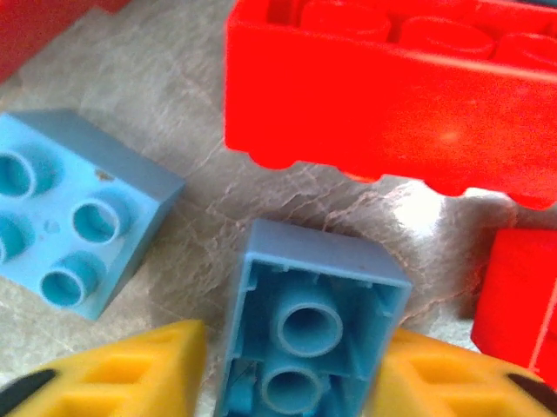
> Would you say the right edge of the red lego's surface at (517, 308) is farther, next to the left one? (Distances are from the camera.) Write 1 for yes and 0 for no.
0
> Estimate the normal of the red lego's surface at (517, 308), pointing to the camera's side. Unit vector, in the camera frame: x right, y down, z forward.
(-0.99, -0.03, -0.12)
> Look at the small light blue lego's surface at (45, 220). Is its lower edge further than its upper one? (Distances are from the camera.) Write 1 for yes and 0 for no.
1
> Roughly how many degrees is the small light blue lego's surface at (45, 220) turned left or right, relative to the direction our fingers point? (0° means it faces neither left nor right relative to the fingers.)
Right by 1 degree
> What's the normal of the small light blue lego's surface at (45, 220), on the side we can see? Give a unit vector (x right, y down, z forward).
(0.01, 0.30, -0.95)
